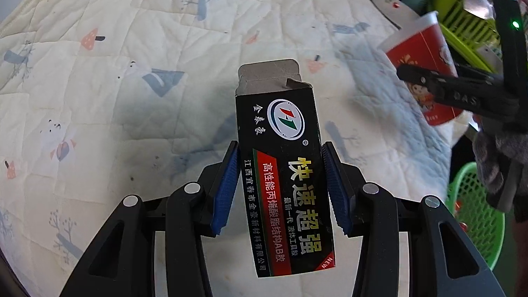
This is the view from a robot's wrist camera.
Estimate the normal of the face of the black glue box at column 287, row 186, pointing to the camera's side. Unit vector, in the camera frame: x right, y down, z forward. x=-0.03, y=-0.10, z=-0.99
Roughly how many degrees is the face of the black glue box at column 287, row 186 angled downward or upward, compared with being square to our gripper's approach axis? 36 deg up
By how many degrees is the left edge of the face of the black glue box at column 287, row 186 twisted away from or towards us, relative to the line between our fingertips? 2 deg towards
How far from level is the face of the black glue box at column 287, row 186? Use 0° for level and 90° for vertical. 19 deg
